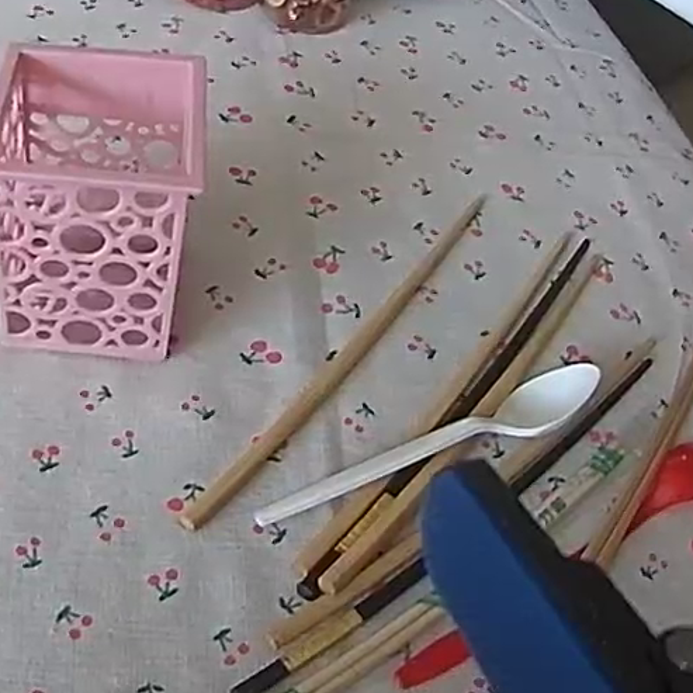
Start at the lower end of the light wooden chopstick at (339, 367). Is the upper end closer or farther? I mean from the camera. Farther.
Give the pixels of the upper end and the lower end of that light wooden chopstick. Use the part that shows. (483, 197) and (184, 527)
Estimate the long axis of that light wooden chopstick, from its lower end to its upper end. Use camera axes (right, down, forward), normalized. [0.53, -0.57, 0.63]
